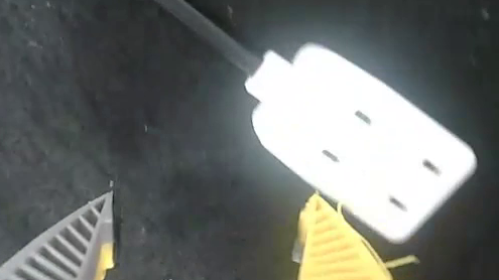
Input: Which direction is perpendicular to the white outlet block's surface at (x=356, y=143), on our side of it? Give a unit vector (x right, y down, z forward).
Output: x=0.12, y=0.30, z=-0.95
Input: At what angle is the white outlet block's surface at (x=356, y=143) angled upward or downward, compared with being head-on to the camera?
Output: 19 degrees downward
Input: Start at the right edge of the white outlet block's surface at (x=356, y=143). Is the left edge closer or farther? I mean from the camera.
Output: Closer
